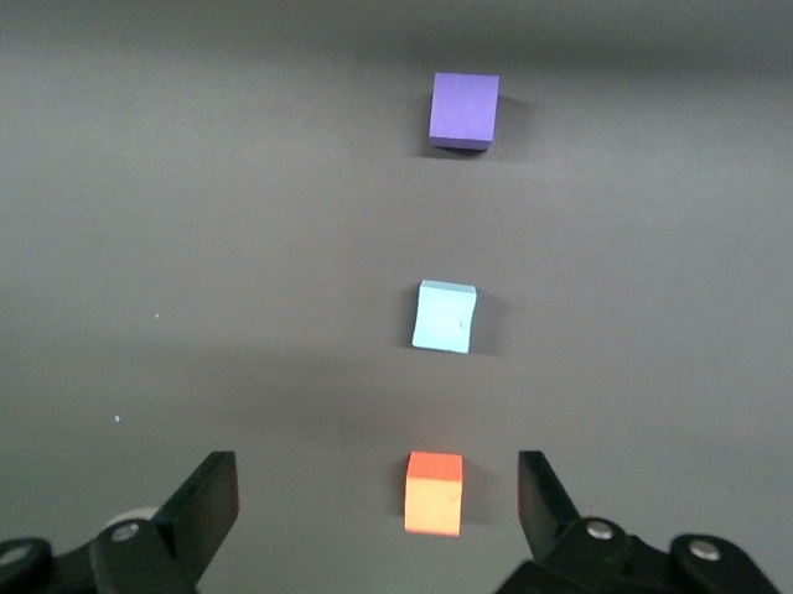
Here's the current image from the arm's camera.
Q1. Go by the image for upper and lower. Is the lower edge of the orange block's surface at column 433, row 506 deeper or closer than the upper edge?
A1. deeper

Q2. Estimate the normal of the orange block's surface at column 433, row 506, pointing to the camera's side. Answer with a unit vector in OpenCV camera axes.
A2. [-0.04, 0.12, -0.99]

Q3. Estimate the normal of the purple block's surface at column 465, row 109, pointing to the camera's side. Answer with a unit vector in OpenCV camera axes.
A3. [-0.10, 0.16, -0.98]

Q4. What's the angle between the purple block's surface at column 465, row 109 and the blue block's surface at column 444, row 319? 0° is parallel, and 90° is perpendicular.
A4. 1°

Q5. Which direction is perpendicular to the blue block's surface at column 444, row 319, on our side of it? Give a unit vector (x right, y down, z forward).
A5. [-0.08, 0.15, -0.99]

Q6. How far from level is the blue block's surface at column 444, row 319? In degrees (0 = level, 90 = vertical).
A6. 2°

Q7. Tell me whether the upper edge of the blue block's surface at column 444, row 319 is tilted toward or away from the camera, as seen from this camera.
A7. toward

